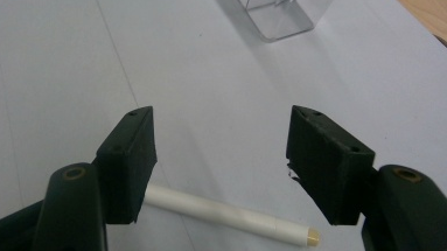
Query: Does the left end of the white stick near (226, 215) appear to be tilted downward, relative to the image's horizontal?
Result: No.
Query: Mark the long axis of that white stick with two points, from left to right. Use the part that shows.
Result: (145, 192) and (319, 240)
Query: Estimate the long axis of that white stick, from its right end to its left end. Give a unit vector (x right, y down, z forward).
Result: (-0.97, -0.25, -0.04)
